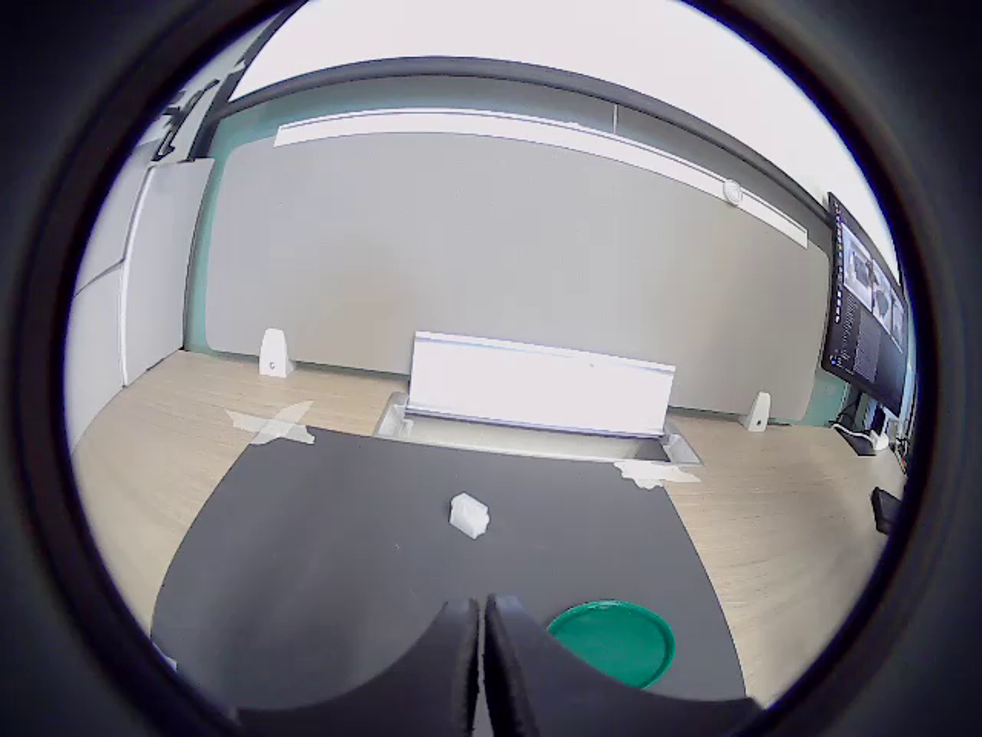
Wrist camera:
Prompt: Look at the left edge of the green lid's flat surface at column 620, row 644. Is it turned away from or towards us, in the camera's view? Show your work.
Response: Normal (right, down, forward): [0.12, -0.92, -0.36]
Result: Towards.

